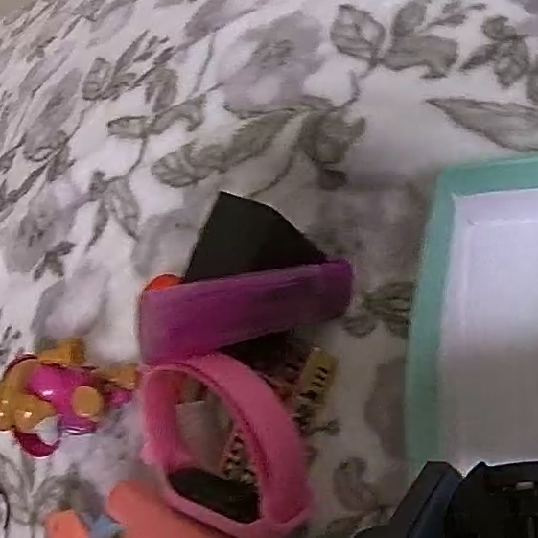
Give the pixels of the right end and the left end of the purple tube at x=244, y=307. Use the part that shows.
x=354, y=285 and x=136, y=332

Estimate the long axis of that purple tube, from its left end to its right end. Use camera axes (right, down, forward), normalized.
(0.80, -0.11, 0.59)

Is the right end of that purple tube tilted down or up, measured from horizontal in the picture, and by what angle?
12° up

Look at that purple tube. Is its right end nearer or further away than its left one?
Further away

